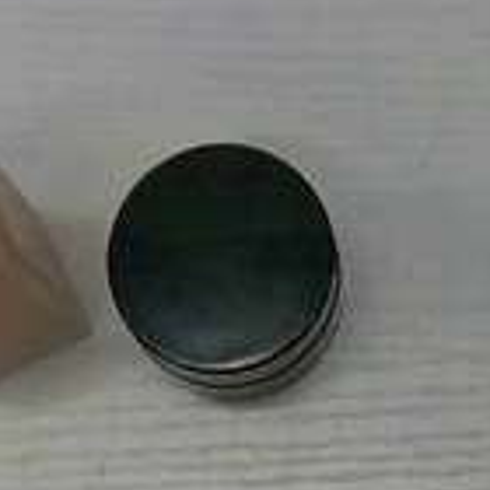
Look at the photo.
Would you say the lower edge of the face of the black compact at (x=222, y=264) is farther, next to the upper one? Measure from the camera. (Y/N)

N

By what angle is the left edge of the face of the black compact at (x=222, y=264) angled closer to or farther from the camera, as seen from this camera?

7 deg farther from the camera

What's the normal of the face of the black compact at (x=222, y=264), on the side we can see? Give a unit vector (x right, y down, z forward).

x=-0.10, y=-0.25, z=-0.96

